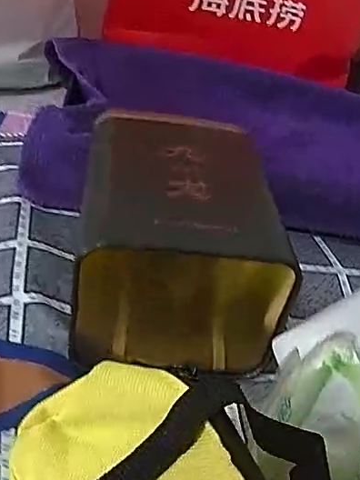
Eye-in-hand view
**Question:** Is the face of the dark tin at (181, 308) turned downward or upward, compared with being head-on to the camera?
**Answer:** down

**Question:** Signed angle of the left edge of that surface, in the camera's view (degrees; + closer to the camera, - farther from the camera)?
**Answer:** 6

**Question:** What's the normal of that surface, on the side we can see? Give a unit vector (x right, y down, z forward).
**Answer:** [0.07, 0.58, -0.81]

